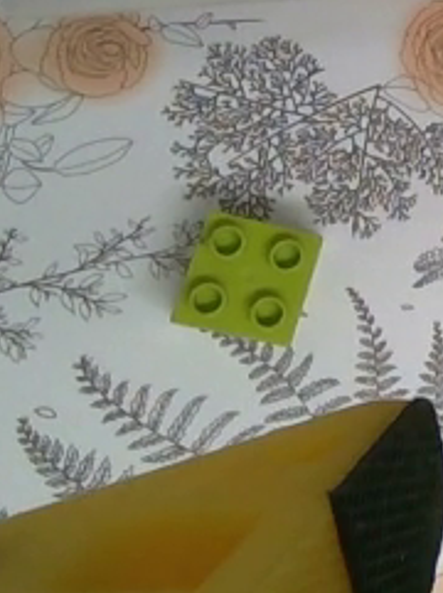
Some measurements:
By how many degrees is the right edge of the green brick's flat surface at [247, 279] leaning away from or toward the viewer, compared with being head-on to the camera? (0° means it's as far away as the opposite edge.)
3 deg toward
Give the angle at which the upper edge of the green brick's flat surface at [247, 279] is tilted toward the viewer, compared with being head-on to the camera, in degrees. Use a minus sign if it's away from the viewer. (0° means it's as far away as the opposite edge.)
-2
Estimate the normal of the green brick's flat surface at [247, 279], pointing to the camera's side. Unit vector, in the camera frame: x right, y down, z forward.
[-0.08, -0.03, -1.00]
